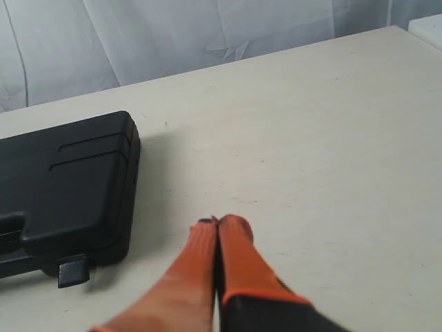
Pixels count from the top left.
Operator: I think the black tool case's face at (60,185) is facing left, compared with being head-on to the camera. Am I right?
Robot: yes
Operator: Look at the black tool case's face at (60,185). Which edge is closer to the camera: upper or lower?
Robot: lower
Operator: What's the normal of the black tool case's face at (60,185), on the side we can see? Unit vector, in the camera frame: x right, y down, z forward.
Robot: (-0.19, -0.75, -0.63)
